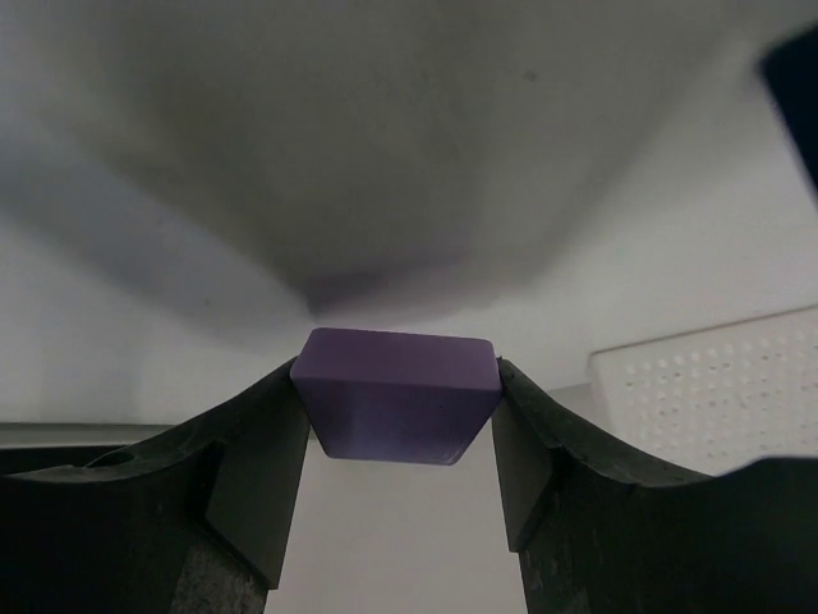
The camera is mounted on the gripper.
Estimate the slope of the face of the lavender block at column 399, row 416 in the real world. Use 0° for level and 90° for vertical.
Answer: 20°
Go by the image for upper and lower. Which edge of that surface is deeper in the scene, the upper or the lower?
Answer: the lower edge
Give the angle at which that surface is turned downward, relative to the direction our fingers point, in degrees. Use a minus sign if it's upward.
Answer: 7
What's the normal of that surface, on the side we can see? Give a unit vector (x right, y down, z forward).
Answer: (-0.04, 0.84, -0.55)
